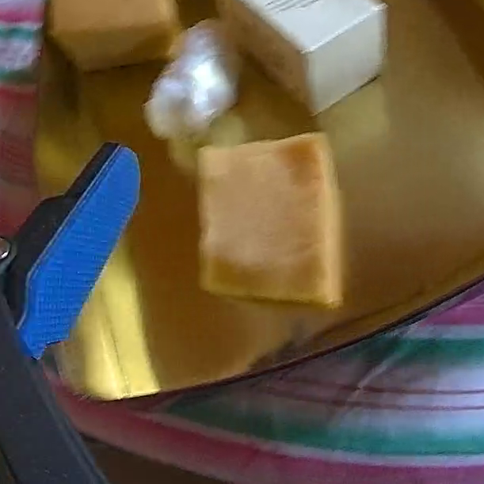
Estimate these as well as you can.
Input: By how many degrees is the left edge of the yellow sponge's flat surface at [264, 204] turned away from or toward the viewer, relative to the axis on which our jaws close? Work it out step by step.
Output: Normal (right, down, forward): (-0.14, -0.30, -0.94)
Line between the fingertips: (0.99, 0.04, -0.14)
Result: 1° away from the viewer.
